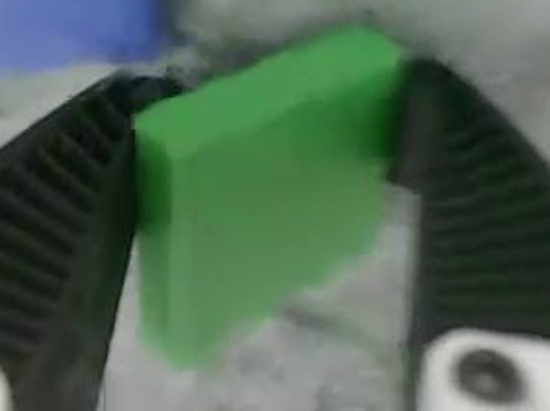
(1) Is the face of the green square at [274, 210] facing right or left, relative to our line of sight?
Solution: Right.
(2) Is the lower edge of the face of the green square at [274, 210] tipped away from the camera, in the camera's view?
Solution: Yes.
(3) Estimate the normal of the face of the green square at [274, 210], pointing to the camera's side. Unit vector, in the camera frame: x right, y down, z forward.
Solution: (0.56, 0.59, -0.58)
